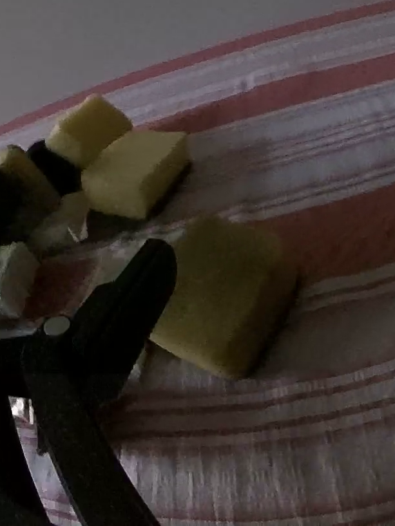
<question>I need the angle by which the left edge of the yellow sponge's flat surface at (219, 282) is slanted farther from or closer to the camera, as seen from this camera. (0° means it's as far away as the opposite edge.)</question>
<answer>22 degrees farther</answer>
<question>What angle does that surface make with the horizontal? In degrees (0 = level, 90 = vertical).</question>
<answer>7 degrees</answer>
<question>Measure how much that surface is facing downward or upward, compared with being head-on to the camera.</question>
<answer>31 degrees up</answer>
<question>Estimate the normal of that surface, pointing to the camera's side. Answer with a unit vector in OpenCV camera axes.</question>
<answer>x=-0.37, y=-0.53, z=-0.76</answer>
